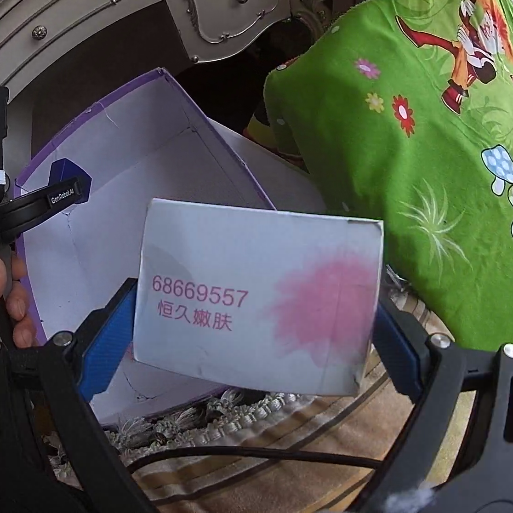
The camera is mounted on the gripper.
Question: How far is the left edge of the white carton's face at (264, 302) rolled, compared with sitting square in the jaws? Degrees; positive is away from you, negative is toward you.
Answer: 7

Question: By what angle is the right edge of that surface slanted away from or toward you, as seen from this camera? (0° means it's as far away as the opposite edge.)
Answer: Toward by 5°.

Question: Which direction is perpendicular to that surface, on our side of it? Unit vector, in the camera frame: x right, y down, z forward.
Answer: (-0.11, -0.04, -0.99)

